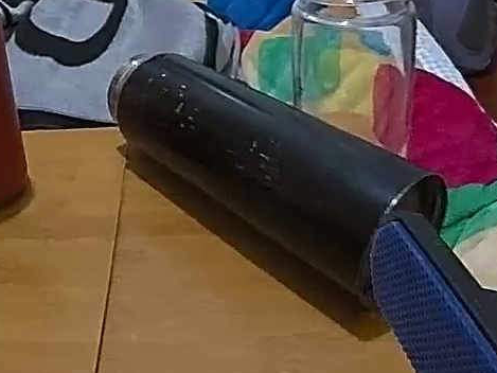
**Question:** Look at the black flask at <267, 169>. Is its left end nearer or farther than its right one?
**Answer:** farther

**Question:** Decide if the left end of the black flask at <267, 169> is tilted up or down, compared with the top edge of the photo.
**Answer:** up

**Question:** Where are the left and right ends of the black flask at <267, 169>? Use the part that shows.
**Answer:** <116, 74> and <418, 262>

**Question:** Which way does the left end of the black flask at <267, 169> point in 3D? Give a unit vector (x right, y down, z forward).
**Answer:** (-0.65, -0.44, 0.62)

